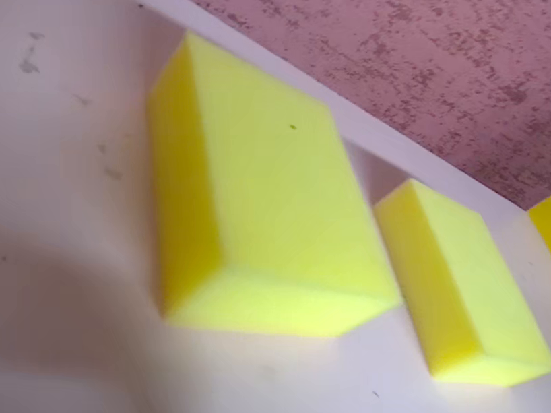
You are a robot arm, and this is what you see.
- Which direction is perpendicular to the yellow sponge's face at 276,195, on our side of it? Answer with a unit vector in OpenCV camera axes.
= (0.62, -0.53, -0.58)
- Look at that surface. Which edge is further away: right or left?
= right
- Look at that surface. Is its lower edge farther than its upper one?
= no
